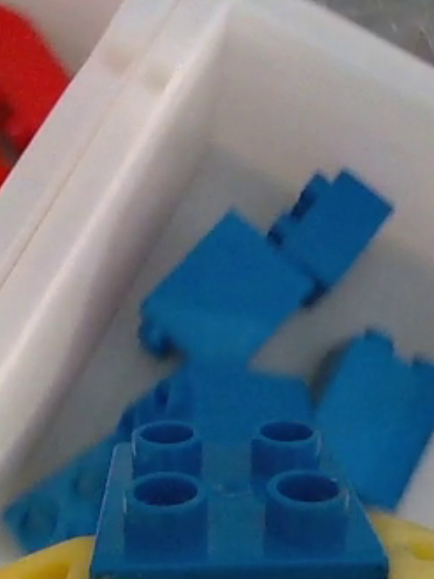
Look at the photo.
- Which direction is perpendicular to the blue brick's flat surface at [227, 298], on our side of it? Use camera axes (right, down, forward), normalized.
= [0.06, -0.25, -0.97]
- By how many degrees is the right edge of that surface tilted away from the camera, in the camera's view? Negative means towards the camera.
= 5
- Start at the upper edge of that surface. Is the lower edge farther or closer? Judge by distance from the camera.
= Closer.
